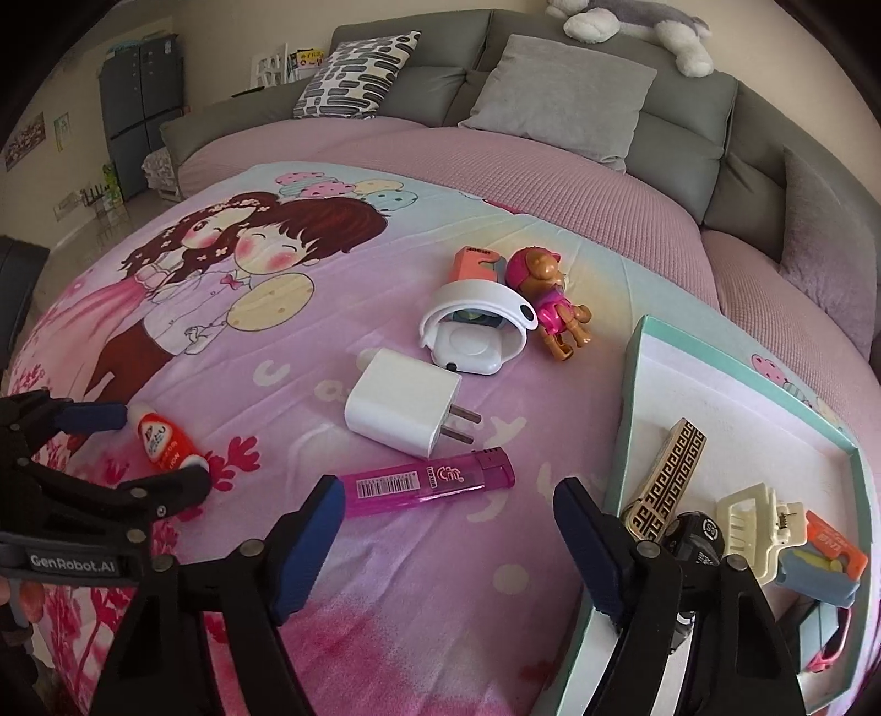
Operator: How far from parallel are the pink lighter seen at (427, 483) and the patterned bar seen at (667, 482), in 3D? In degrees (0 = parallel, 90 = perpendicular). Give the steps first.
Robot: Ends: right (512, 462); left (342, 500)
Axis, left to right (right, down, forward): [0.96, -0.16, 0.22]
Other ends: upper (695, 423); lower (634, 537)
Other axis, lower to upper: [0.75, -0.47, 0.47]
Result: 26°.
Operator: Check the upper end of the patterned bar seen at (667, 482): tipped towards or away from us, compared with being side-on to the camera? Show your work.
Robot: Ends: upper (695, 423); lower (634, 537)
Axis, lower to upper (right, down, forward): [0.75, -0.47, 0.47]
Result: Away.
